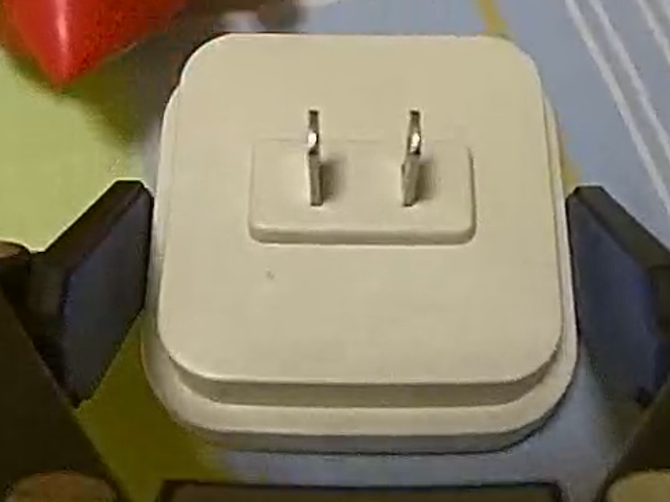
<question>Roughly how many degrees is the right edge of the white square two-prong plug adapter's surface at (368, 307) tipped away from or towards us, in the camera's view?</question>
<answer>away from us by 1°</answer>
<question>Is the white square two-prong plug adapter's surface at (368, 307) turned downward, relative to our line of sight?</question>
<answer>no</answer>
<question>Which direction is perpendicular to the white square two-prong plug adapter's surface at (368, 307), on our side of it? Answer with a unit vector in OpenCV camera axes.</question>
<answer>[0.00, -0.44, -0.90]</answer>
